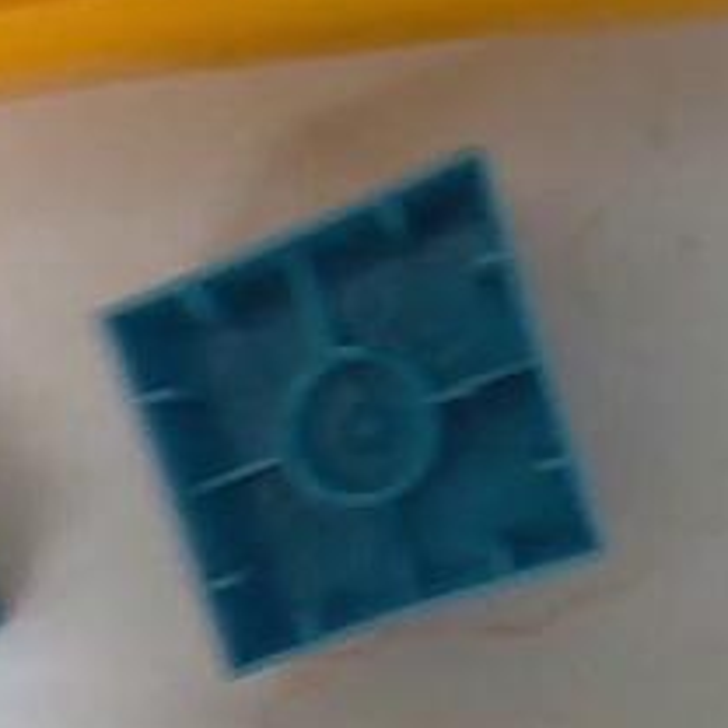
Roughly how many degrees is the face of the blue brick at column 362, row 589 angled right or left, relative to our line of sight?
left by 7°
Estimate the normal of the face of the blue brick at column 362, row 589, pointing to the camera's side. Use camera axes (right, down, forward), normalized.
x=-0.12, y=-0.02, z=-0.99
